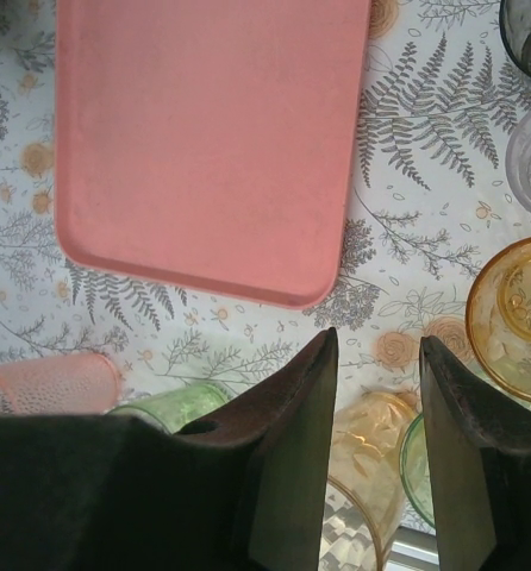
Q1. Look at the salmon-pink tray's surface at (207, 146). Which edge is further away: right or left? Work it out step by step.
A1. Normal (right, down, forward): (-0.51, 0.12, -0.85)
Result: left

